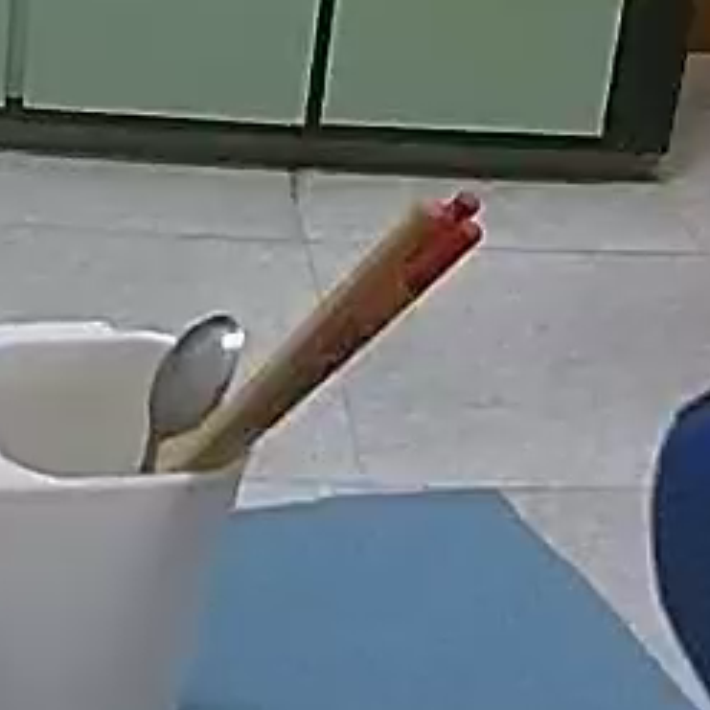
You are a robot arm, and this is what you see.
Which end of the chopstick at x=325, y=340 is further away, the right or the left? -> Left.
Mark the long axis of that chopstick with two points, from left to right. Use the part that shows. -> x=173, y=481 and x=475, y=196
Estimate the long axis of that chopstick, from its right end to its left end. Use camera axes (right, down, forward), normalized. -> x=-0.61, y=0.57, z=0.55
